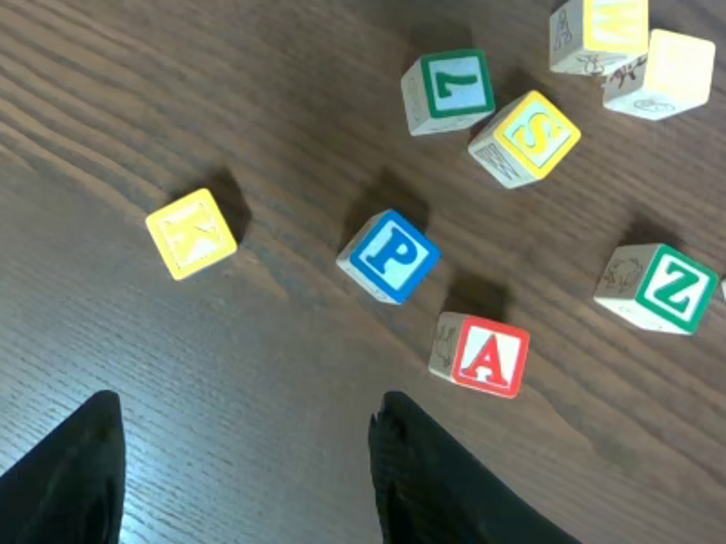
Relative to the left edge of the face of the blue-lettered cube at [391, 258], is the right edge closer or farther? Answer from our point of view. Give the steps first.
Normal (right, down, forward): x=0.22, y=-0.02, z=-0.98
Result: Farther.
